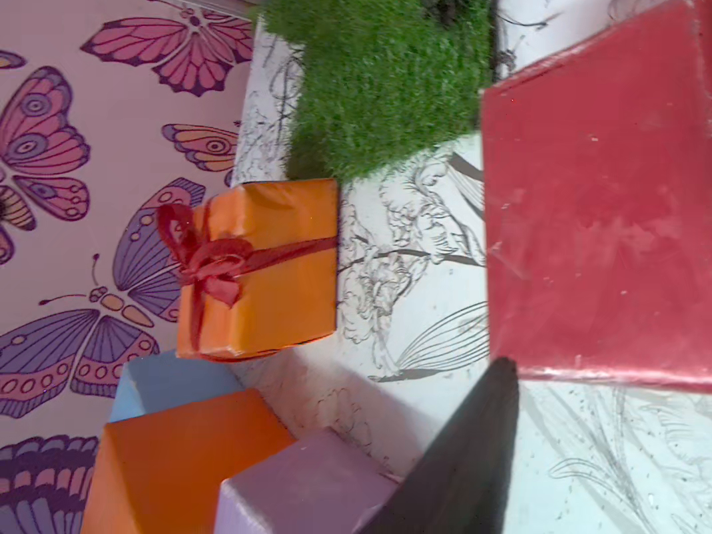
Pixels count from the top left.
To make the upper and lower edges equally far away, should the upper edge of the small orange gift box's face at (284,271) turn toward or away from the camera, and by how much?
turn it toward the camera by 2 deg
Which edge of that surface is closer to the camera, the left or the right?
left
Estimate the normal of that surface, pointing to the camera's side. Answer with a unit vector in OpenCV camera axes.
x=0.47, y=-0.04, z=-0.88
